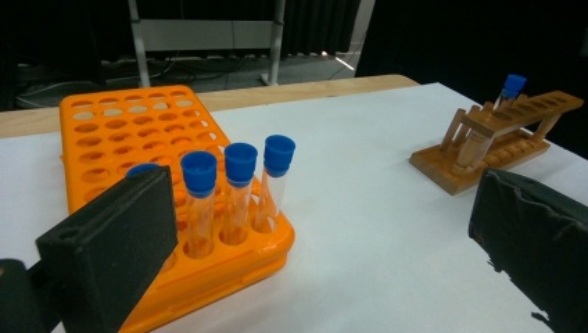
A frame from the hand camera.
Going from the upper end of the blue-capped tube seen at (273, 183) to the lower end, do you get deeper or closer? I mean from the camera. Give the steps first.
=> Ends: lower (263, 233); upper (282, 135)
Axis, upper to lower (right, down, forward): [-0.18, 0.72, 0.67]
Result: deeper
